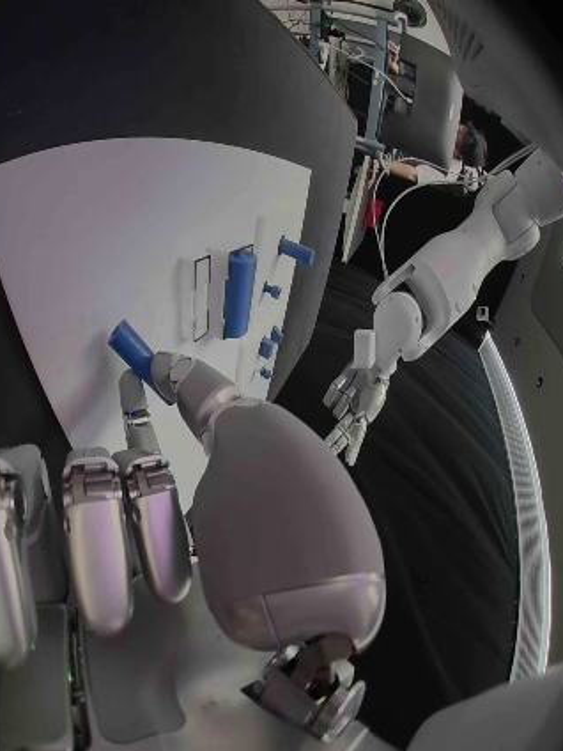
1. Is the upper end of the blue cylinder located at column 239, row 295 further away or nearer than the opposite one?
Nearer
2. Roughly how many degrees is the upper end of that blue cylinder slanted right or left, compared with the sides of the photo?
Right by 6 degrees
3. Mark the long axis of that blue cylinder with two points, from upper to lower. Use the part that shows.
column 243, row 249 and column 233, row 339
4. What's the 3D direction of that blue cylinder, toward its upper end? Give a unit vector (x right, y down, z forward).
[0.26, -0.77, -0.58]
